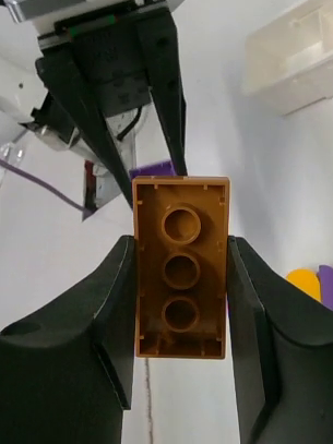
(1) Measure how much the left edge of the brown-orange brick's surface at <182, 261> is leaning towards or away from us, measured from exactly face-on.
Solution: Away by 4 degrees
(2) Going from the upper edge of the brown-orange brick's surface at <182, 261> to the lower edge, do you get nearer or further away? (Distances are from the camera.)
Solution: Further away
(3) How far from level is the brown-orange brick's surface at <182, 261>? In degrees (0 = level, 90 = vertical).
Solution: 57 degrees
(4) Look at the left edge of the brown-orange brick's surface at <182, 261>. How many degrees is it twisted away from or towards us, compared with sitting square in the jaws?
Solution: Away by 3 degrees
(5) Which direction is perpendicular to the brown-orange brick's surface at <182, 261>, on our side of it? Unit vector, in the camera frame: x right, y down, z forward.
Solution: x=-0.10, y=0.32, z=-0.94
